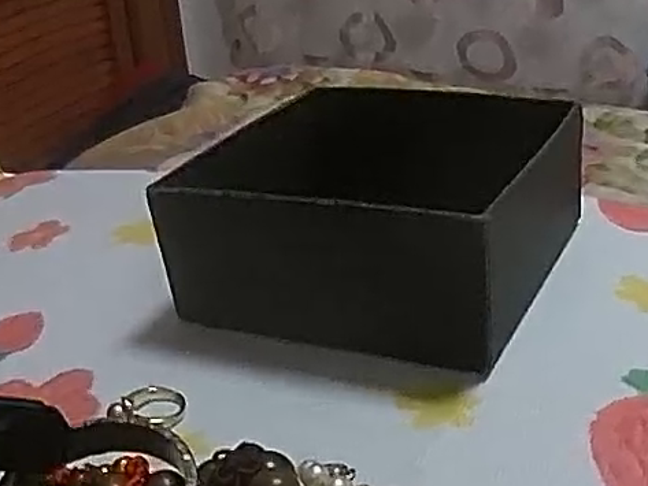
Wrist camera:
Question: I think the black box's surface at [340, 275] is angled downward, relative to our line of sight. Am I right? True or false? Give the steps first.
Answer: Normal (right, down, forward): (-0.46, 0.44, -0.77)
Result: true

